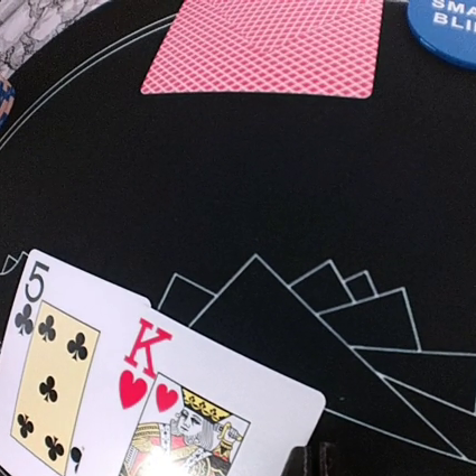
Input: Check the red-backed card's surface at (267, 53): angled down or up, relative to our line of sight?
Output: Up.
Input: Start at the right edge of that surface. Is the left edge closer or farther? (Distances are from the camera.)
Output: Farther.
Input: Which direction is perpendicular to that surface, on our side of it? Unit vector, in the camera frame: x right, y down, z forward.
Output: (-0.30, -0.28, -0.91)
